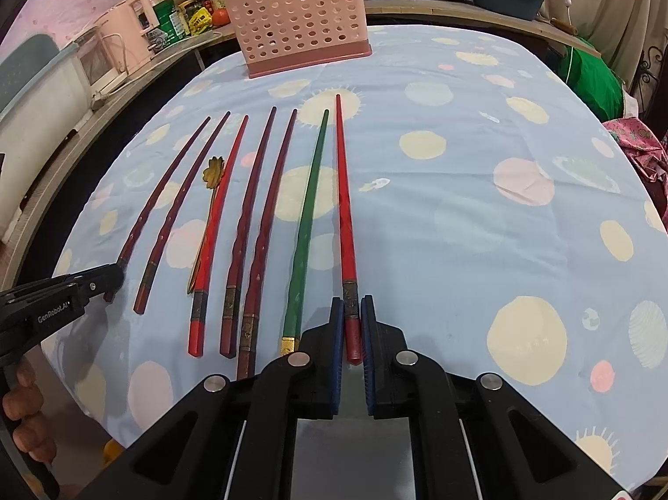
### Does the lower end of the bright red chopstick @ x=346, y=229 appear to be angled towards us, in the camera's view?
Yes.

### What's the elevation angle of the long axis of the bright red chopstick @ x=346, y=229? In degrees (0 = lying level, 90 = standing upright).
1°.

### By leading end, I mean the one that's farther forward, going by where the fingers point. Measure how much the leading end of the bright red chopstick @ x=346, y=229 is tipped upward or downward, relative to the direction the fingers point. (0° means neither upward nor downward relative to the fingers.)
Up by 41°.

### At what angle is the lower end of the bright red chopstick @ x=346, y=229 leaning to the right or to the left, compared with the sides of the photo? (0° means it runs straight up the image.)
Right by 4°.

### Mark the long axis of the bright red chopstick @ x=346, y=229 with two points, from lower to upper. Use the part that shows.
x=355, y=364 and x=337, y=94

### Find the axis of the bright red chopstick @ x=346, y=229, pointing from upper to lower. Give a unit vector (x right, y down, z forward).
[0.03, 0.85, -0.53]

